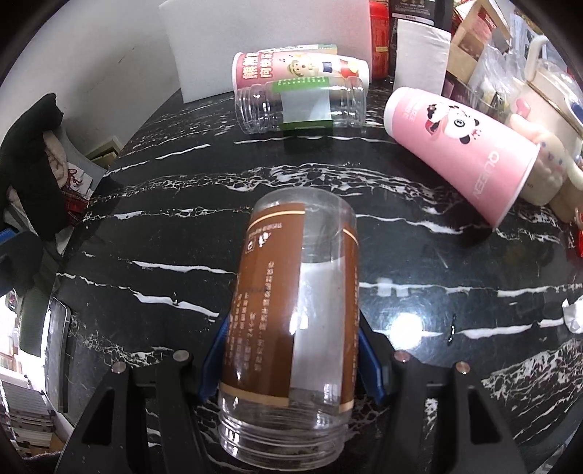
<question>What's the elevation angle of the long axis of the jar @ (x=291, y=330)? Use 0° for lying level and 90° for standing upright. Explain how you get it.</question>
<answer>Ends: lower (x=280, y=470); upper (x=300, y=187)
Axis, upper to lower (right, down, forward): (-0.07, 0.88, -0.47)
Up: (-0.14, -0.51, -0.85)
Result: 2°</answer>
